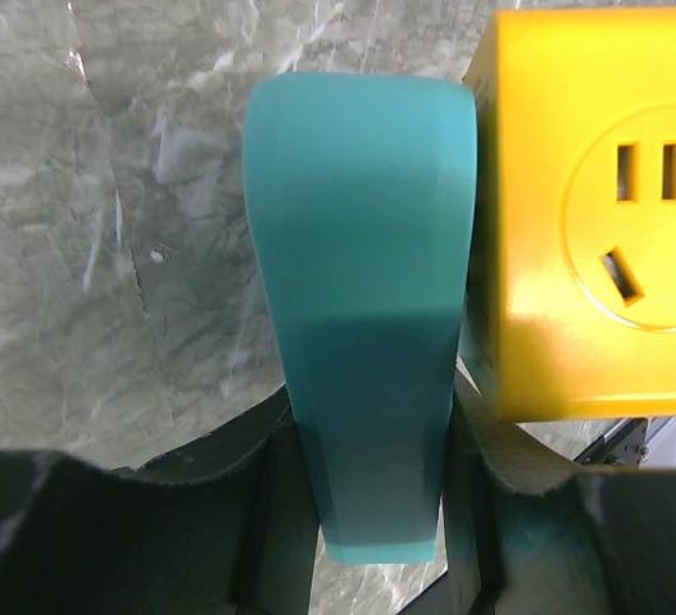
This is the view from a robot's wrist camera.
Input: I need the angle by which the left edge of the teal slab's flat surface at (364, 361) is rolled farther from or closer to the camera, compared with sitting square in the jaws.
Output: 3 deg closer
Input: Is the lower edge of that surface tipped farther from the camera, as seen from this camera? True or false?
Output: true
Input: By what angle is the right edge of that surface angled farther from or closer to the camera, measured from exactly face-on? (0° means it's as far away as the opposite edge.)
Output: 2 deg closer
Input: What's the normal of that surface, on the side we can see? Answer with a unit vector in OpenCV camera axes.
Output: (-0.07, 0.63, -0.77)
